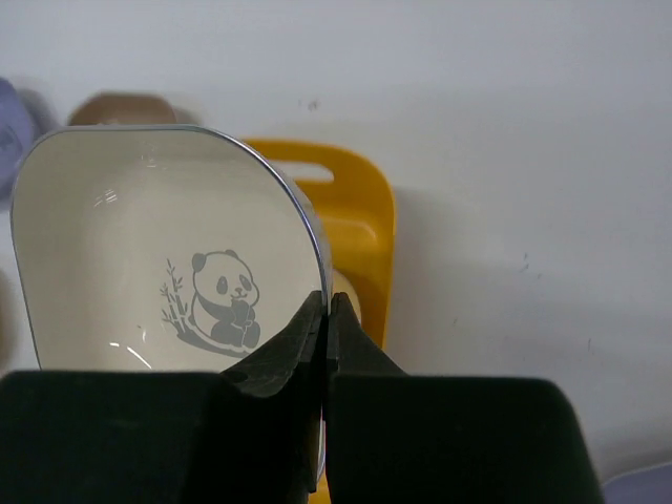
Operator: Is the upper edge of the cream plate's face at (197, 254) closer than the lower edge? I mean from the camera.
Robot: yes
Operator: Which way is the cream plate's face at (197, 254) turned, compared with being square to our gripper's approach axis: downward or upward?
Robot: upward
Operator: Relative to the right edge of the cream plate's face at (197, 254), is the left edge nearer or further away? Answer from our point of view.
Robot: further away
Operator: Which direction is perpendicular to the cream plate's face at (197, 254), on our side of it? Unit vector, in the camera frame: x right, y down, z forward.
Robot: (-0.28, 0.23, -0.93)
